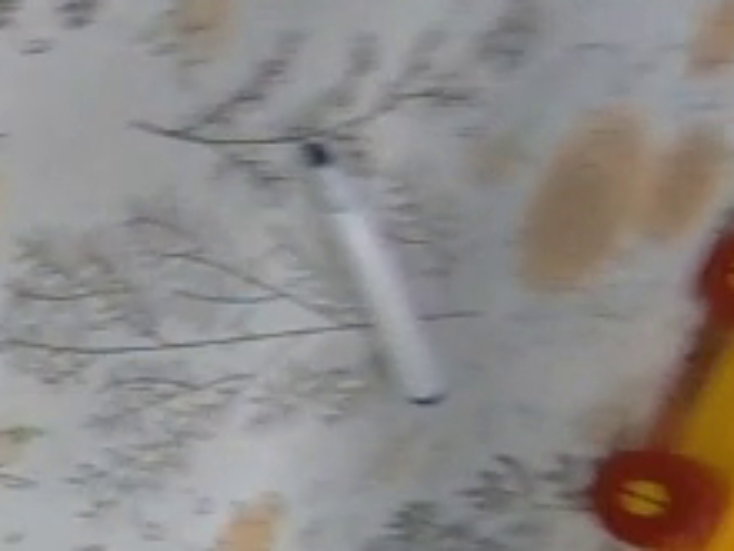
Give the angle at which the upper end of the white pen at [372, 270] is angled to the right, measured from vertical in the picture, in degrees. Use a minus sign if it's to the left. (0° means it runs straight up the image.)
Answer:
-24
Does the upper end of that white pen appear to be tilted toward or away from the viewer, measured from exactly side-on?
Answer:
Toward
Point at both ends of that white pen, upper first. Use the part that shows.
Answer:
[313, 141] and [431, 403]
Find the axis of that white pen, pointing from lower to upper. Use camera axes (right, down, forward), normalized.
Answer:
x=-0.26, y=-0.65, z=-0.72
